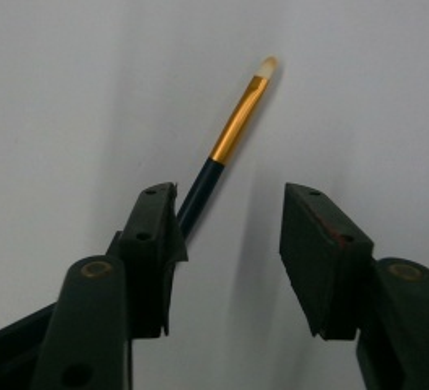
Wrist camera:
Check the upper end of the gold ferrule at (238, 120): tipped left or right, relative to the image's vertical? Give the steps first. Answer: Ends: upper (261, 76); lower (217, 162)
Result: Right
